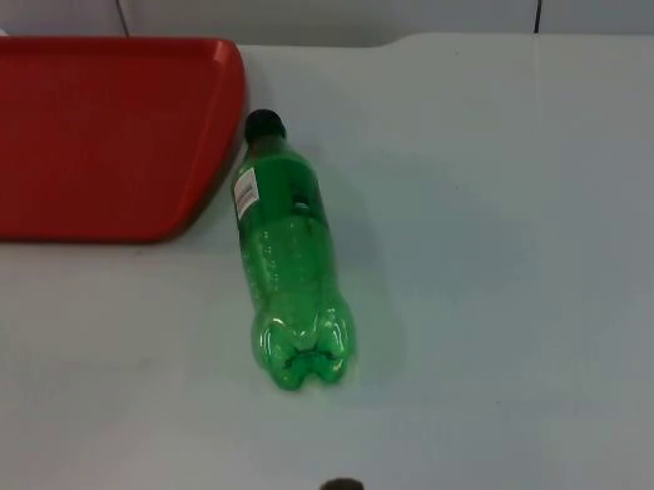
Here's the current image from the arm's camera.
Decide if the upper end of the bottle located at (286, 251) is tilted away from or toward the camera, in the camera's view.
away
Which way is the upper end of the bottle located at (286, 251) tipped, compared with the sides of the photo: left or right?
left
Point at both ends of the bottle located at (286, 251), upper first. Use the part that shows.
(260, 110) and (310, 386)
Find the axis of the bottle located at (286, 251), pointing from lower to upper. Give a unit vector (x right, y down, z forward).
[-0.16, -0.76, 0.64]
